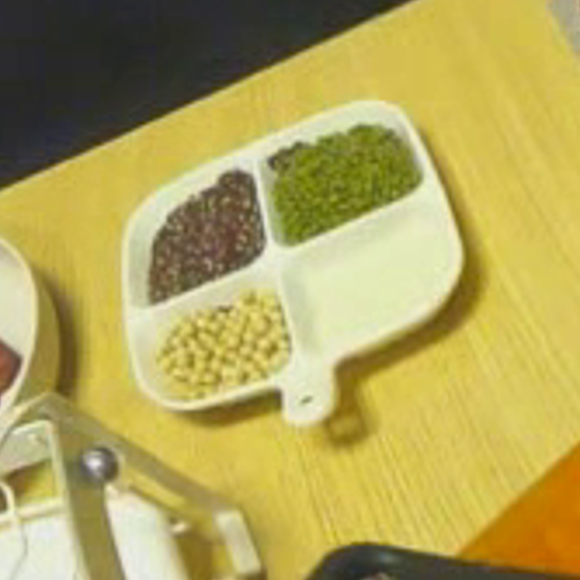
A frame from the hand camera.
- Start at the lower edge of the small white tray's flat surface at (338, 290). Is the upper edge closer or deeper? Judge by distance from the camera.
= deeper
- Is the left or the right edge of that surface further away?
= the left edge
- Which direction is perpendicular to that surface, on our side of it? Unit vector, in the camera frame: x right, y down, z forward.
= (-0.53, -0.57, -0.62)
